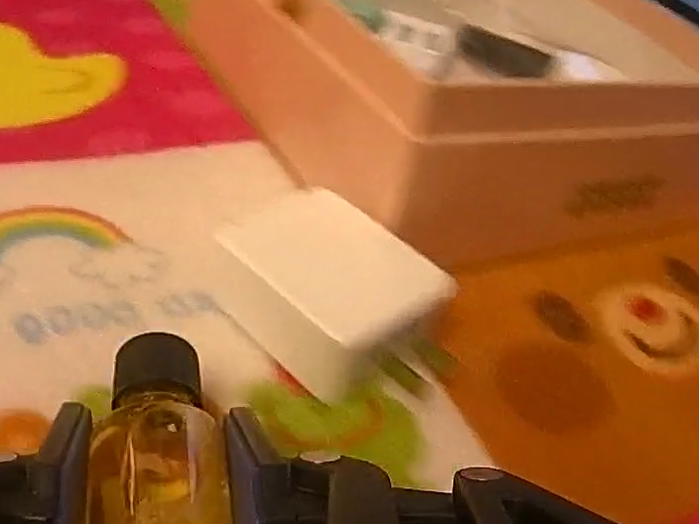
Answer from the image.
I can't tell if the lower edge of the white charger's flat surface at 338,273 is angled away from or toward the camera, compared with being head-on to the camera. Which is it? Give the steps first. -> Normal (right, down, forward): [0.21, -0.74, -0.64]
Result: Toward.
